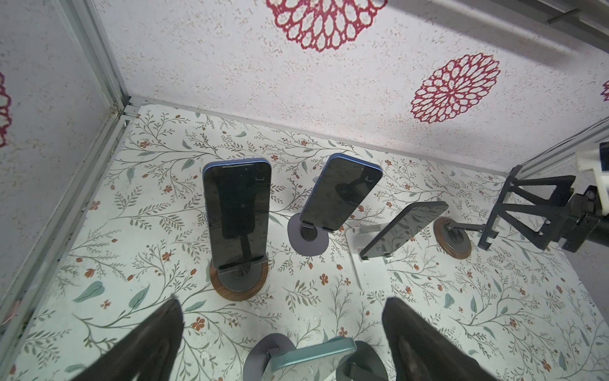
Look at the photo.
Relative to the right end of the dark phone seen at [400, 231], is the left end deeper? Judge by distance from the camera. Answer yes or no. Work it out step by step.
Ends: left [362, 260]; right [442, 199]
Axis, right to left (right, down, forward): (-0.41, 0.64, 0.65)
Result: Yes.

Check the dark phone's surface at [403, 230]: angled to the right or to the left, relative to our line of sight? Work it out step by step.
Normal (right, down, forward): (0.24, 0.76, -0.60)
Result: Right.

